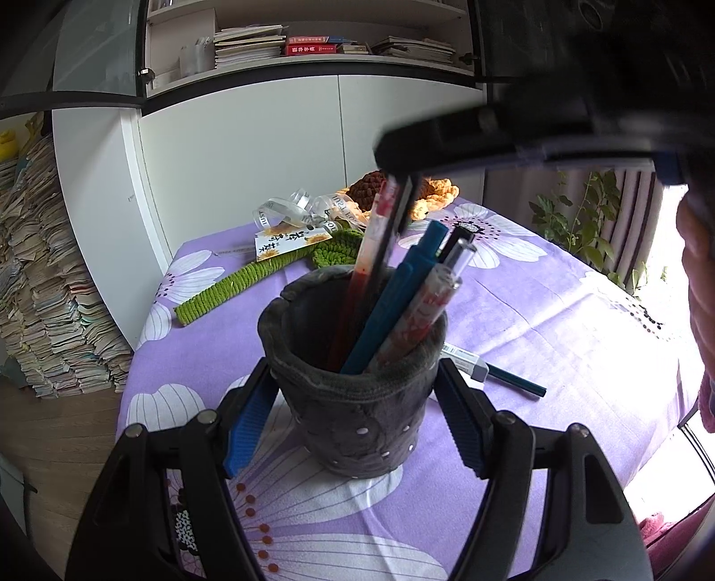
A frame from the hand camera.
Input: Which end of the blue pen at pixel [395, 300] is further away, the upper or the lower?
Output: lower
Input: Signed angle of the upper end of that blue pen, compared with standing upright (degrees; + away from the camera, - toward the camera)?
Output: 4
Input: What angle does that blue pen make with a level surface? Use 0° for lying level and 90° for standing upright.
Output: 62°
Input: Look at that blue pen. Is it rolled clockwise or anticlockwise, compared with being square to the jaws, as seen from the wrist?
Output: clockwise
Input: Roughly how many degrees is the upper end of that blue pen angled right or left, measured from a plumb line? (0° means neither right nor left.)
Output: right by 27°
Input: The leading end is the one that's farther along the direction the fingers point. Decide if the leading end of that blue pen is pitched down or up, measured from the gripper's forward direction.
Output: down
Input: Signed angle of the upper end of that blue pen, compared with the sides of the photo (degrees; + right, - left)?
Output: 33
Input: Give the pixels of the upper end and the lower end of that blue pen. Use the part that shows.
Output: [443, 224] and [345, 375]
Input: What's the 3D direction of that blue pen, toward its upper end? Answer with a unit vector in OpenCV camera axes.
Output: [0.41, -0.76, -0.50]
